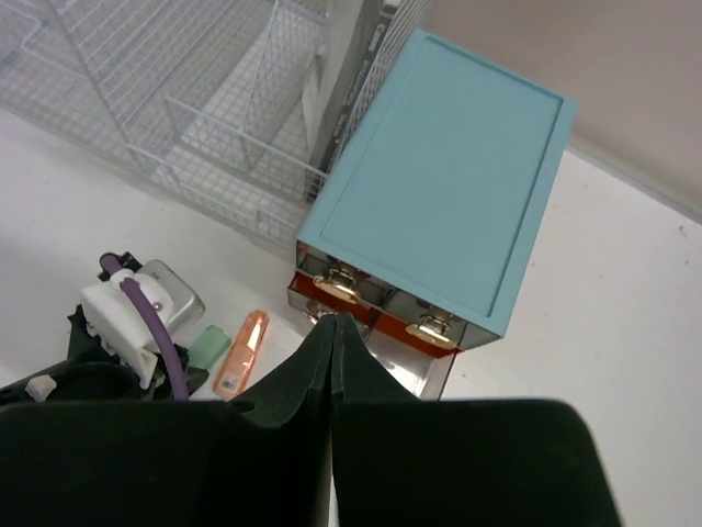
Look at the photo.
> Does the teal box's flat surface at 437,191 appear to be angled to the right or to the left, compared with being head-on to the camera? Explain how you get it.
Normal (right, down, forward): [0.13, -0.33, -0.94]
Result: Right
